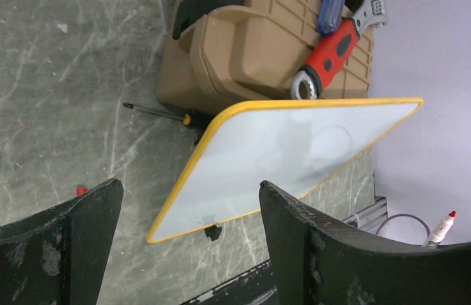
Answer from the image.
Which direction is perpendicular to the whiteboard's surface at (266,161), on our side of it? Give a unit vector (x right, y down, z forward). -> [0.45, 0.80, -0.41]
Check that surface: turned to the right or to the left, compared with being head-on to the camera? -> Right
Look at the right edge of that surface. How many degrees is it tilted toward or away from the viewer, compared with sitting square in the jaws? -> 24° away
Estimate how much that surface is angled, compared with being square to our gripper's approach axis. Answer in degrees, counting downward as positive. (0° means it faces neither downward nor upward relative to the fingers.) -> 9
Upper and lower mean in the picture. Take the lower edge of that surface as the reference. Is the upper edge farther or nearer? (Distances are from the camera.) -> Nearer
